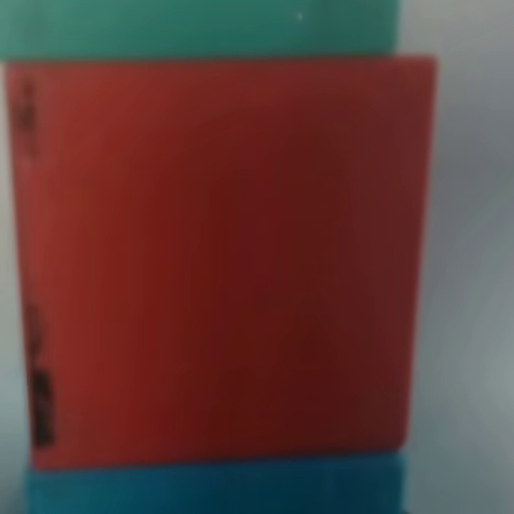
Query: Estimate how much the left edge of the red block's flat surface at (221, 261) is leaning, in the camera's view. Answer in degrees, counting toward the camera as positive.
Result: 10
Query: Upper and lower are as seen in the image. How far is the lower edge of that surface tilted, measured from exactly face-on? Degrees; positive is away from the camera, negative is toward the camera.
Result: 11
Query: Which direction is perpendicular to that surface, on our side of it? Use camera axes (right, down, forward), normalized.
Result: (0.21, 0.19, -0.96)
